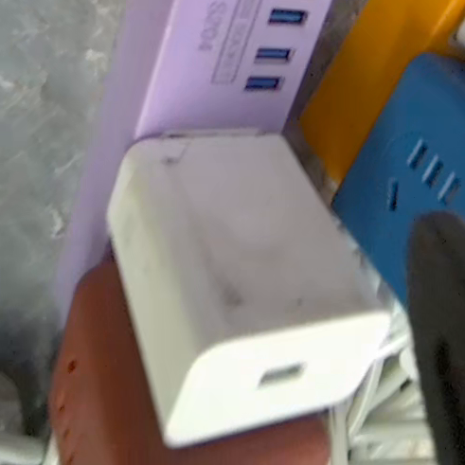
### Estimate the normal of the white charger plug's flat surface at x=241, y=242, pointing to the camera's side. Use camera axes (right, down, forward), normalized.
x=0.30, y=-0.60, z=-0.74

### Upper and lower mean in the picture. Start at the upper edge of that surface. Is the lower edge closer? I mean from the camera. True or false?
True

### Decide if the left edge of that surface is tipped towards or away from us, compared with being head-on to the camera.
Towards

